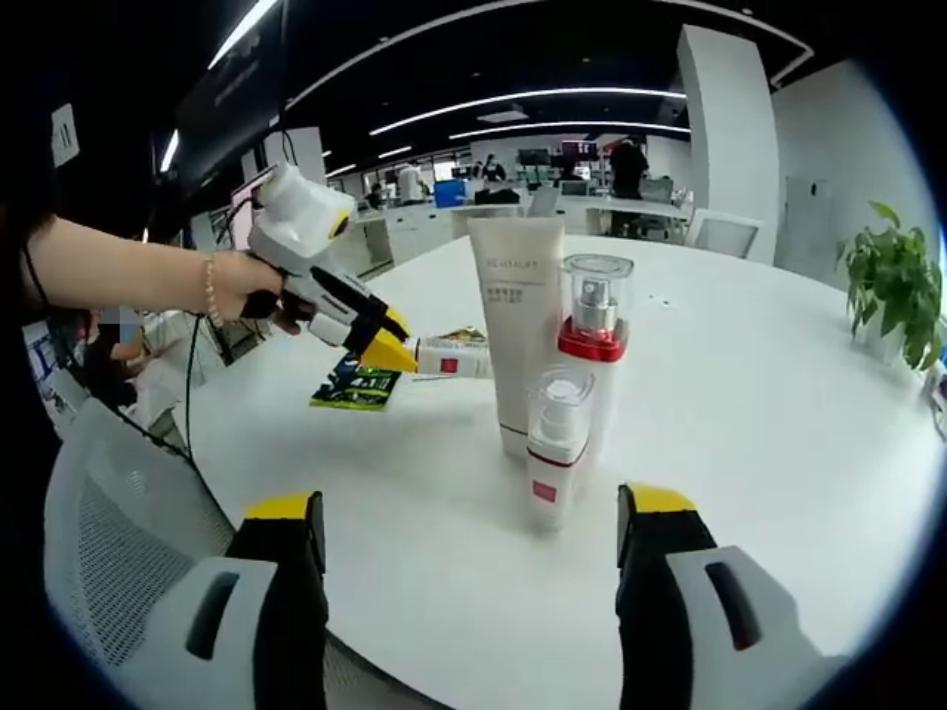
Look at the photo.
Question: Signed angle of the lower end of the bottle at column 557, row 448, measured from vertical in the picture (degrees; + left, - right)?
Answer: 6

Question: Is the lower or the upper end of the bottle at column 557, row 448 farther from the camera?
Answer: Lower.

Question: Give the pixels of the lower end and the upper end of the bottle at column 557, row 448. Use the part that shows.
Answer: column 546, row 530 and column 562, row 366

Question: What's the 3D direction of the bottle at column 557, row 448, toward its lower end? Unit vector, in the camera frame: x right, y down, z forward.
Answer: [0.08, 0.92, 0.39]

